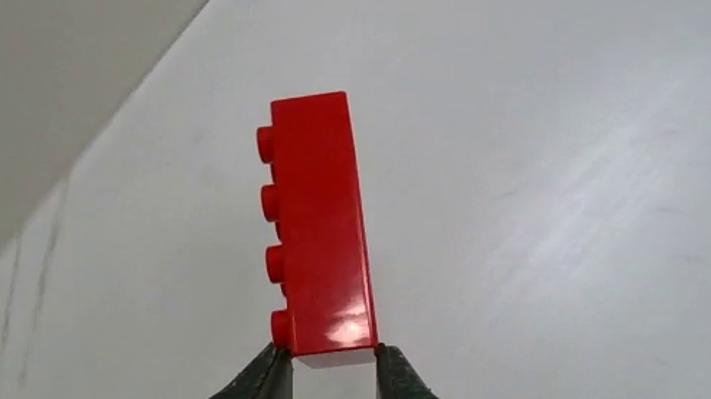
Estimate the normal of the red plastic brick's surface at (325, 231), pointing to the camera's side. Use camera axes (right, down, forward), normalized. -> x=-0.16, y=-0.37, z=-0.92
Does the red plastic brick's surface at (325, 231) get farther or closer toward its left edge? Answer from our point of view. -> Farther.
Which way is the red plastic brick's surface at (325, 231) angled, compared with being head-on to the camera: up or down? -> Up.
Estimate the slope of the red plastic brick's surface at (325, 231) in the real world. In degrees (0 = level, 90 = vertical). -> 5°.
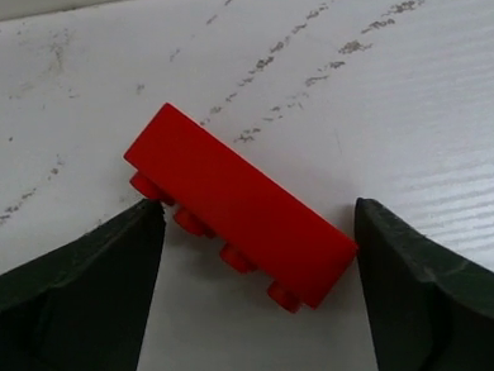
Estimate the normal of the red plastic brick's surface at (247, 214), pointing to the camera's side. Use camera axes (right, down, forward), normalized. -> x=-0.10, y=-0.09, z=-0.99
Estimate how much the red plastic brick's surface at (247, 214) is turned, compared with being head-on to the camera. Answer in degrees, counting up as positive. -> 2
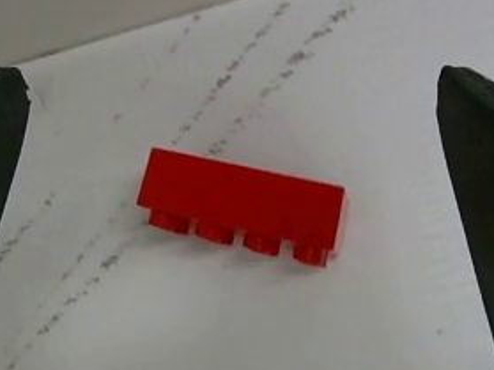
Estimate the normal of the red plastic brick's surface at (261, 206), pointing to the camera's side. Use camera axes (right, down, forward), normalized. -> x=-0.28, y=-0.08, z=-0.96
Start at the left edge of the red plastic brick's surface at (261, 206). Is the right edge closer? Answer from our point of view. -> Yes.
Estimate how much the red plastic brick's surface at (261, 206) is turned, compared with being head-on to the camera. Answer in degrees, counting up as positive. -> 3
